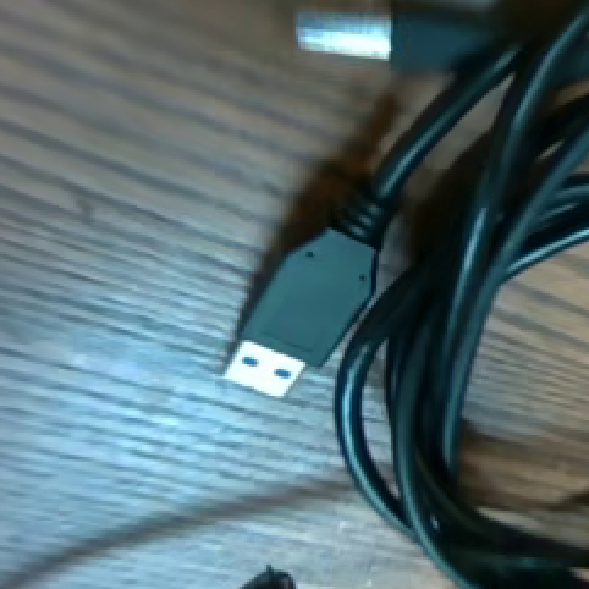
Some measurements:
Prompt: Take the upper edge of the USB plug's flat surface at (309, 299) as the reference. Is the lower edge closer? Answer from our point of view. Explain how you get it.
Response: Normal (right, down, forward): (-0.13, 0.43, -0.89)
Result: no

